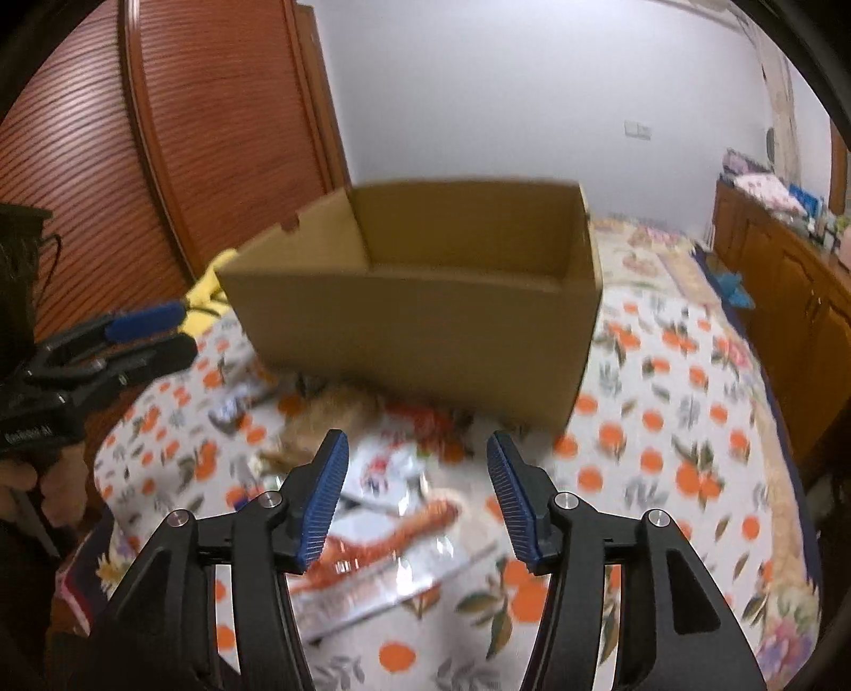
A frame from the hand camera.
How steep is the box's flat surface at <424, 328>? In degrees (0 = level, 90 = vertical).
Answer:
87 degrees.
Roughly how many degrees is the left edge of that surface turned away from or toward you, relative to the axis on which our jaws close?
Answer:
22 degrees away.
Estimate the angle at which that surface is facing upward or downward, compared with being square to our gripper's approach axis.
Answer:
33 degrees down.
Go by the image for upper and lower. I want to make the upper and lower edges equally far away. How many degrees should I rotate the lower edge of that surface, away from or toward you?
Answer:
Turn it 43 degrees toward me.
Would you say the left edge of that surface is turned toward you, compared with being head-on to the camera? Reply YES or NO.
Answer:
NO
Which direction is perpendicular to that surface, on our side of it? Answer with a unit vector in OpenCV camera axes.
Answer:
[-0.35, 0.67, -0.65]
